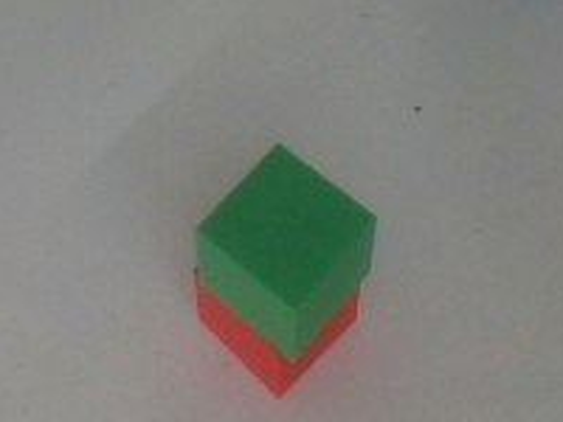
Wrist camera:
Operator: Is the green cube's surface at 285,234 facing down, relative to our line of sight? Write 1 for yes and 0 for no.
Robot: 0
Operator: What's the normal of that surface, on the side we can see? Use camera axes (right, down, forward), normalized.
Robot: x=-0.04, y=-0.43, z=-0.90
